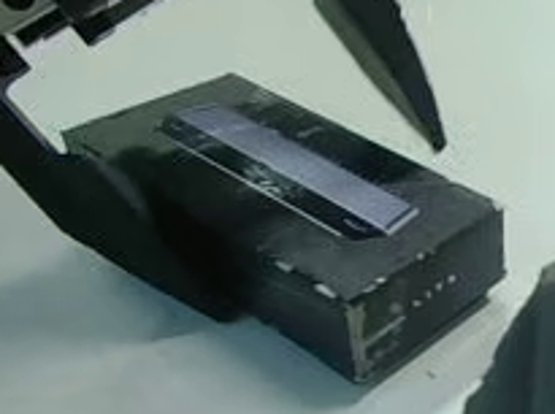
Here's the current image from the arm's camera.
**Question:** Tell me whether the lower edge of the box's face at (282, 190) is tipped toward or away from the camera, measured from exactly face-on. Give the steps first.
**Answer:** Normal (right, down, forward): (-0.17, -0.80, -0.57)
Result: toward the camera

